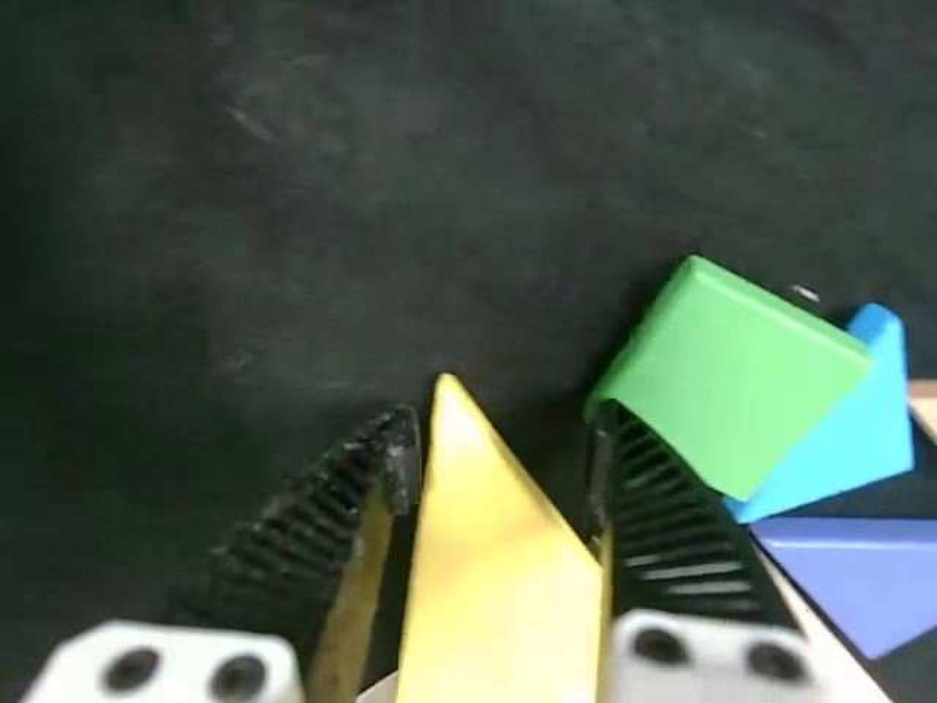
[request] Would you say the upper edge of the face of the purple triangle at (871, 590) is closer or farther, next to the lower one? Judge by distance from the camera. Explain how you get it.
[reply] Normal (right, down, forward): (0.04, 0.44, -0.89)
Result: Closer
